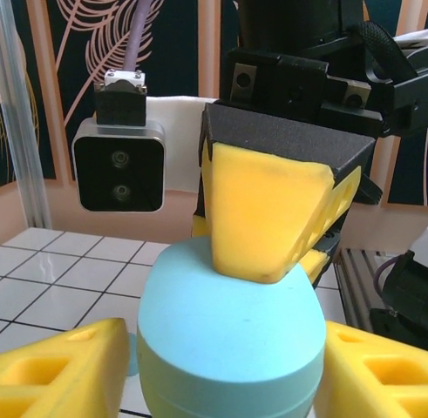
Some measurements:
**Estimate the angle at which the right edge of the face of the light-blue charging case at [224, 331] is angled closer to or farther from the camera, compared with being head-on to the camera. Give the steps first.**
Normal (right, down, forward): [0.05, -0.89, -0.46]
Result: 6 deg farther

